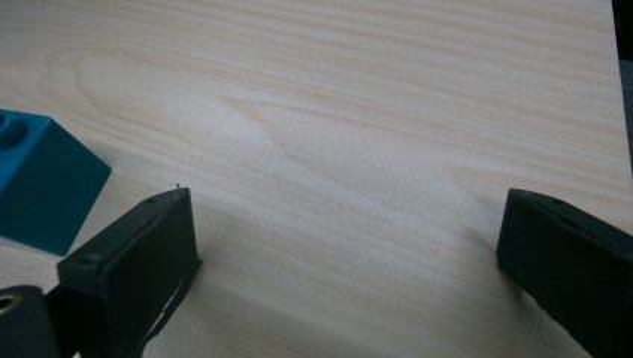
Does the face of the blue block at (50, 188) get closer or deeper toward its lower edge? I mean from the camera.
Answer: Deeper
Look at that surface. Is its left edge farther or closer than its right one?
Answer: Closer
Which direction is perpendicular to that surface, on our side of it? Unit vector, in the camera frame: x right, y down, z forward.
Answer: [0.98, 0.17, -0.06]
